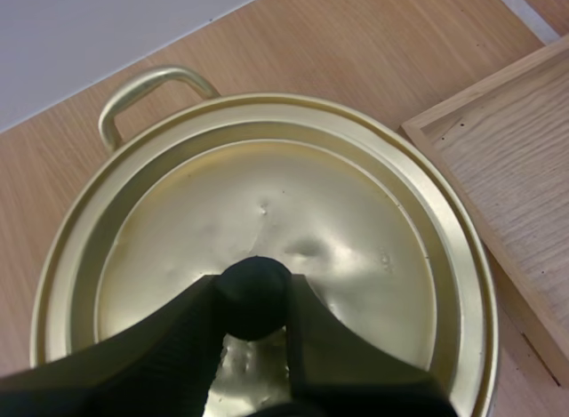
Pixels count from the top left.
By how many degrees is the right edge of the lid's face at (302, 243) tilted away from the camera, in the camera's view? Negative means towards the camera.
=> -3
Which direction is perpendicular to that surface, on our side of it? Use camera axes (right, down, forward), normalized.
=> (-0.10, -0.20, -0.98)
